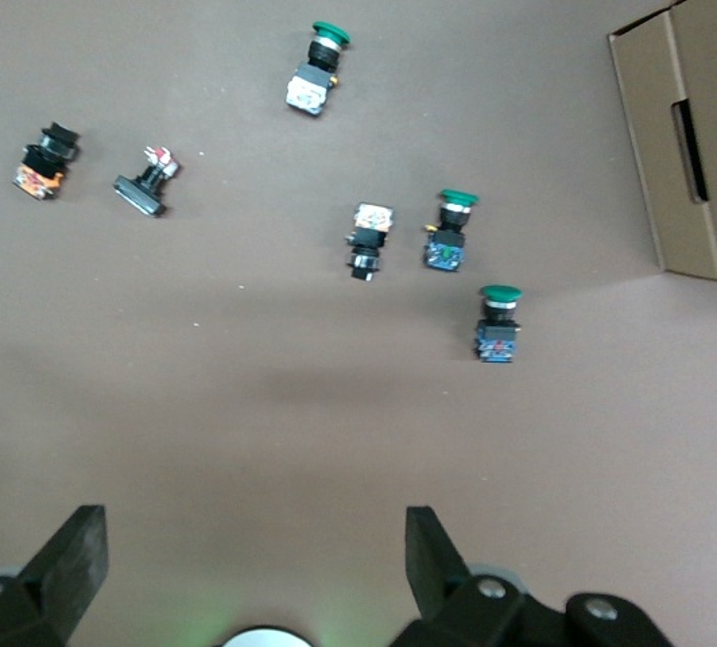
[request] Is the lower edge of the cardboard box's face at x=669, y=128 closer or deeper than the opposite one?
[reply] deeper
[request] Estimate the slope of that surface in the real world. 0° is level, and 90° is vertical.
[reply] 89 deg
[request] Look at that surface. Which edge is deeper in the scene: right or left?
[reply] left
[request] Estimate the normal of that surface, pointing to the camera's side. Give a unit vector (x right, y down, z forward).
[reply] (-0.94, 0.34, 0.01)
